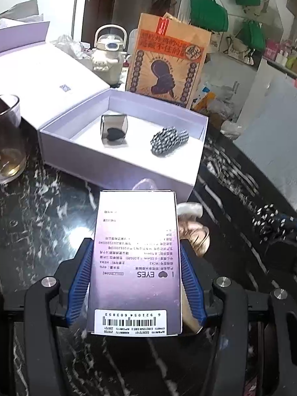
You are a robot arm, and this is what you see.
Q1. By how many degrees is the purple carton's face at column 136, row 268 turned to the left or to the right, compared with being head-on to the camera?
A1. 0 degrees

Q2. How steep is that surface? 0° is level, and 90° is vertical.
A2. 13 degrees

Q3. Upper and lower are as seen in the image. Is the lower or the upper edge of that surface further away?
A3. the upper edge

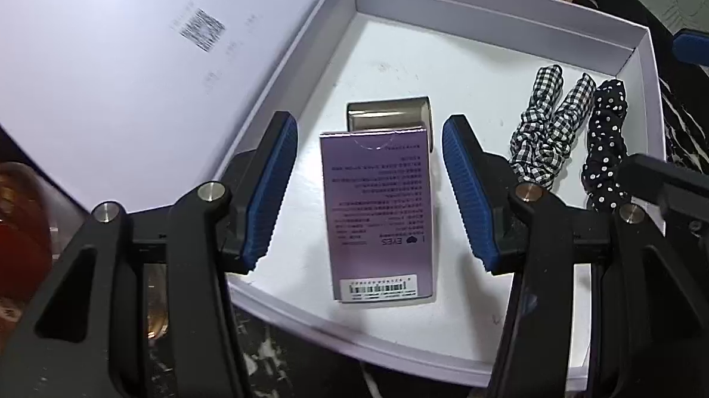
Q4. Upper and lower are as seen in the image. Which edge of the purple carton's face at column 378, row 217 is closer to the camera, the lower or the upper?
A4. the upper edge

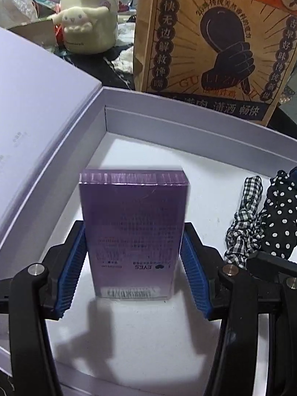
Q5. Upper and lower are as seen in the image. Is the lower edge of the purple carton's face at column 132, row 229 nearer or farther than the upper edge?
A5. farther

